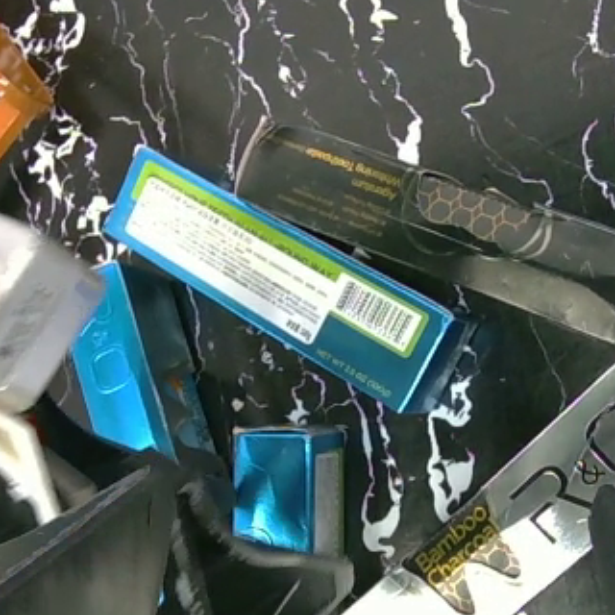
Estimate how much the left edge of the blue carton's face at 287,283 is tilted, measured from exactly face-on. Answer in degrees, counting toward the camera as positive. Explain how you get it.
Normal (right, down, forward): [-0.45, -0.11, -0.89]
Result: -29
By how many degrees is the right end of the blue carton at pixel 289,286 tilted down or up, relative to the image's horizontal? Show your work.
Ends: right 448,378; left 117,186
Result: down by 30 degrees
